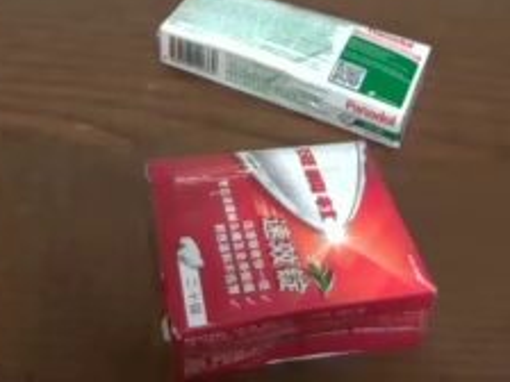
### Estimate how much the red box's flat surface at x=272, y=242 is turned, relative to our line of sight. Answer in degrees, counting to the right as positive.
7

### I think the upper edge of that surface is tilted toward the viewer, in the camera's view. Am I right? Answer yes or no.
No.

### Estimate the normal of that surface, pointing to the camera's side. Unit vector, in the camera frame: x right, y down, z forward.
[0.09, -0.62, -0.78]

